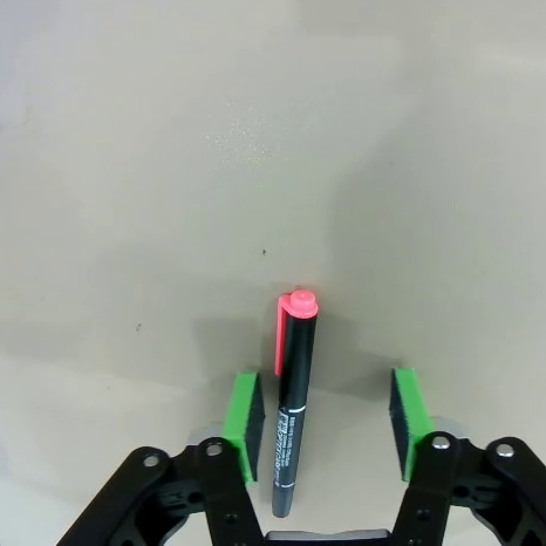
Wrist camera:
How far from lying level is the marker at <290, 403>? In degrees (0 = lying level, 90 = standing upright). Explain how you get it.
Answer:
Ends: upper <300, 290>; lower <282, 517>
Axis, lower to upper (right, down, forward): x=0.05, y=-0.90, z=-0.44
Up: x=-0.11, y=0.45, z=-0.88
Result: 1°.
